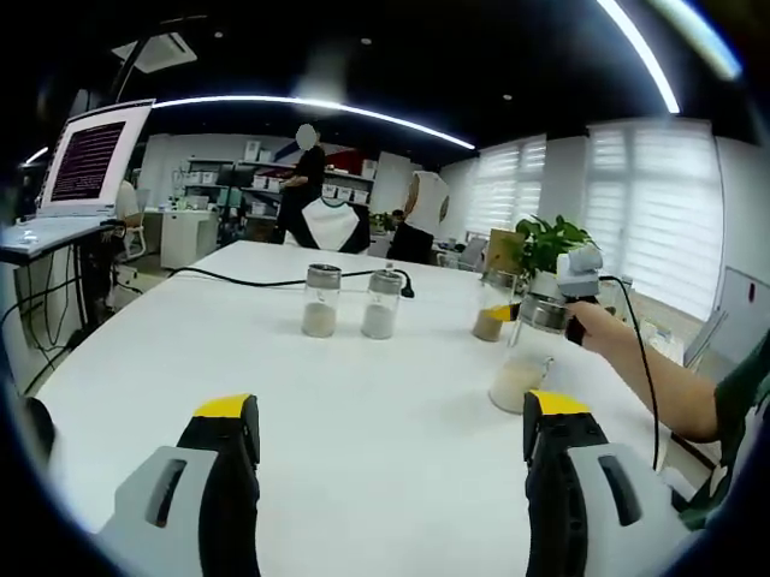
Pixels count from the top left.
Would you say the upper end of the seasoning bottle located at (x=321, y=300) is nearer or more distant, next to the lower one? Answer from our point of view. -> nearer
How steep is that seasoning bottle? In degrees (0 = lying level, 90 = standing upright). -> 88 deg
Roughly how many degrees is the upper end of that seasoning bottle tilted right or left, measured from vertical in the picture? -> 8 deg right
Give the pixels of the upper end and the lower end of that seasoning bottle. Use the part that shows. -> (x=327, y=264) and (x=317, y=336)
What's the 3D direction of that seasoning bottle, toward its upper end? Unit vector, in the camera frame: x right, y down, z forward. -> x=0.19, y=-0.96, z=-0.21
